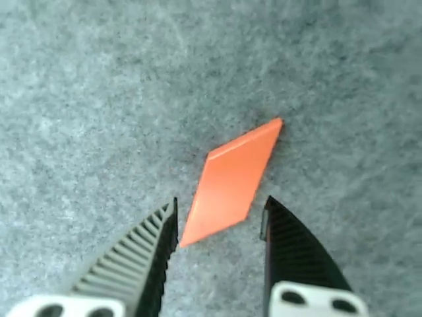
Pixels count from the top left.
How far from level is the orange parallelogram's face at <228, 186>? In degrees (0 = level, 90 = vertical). 1°
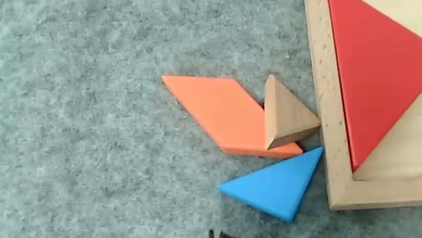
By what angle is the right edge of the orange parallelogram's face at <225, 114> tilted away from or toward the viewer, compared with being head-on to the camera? 9° toward
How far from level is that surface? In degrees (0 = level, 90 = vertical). 1°
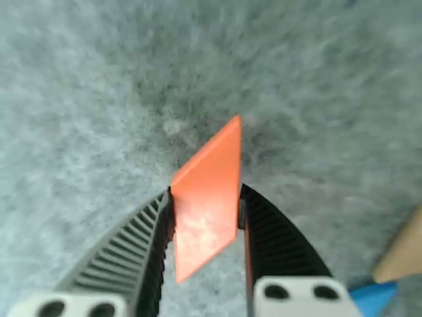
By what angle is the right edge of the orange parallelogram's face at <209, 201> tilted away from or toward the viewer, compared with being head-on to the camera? 8° toward
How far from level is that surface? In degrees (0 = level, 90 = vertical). 12°
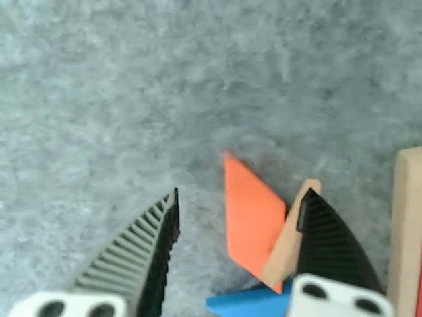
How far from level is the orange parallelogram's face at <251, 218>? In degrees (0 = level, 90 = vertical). 8°
